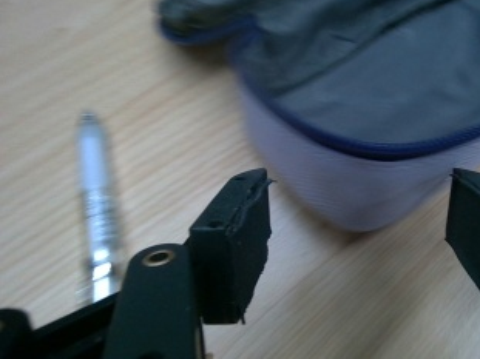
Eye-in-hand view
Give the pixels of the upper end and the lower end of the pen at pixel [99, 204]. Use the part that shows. [88, 111] and [110, 297]
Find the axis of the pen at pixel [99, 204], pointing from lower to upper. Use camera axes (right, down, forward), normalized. (-0.29, -0.77, 0.57)
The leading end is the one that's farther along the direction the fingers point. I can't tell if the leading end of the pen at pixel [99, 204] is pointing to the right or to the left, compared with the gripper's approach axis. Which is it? Left
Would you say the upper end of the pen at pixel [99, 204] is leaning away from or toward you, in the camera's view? Away
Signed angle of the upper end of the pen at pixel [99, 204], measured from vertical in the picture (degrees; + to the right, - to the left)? -7
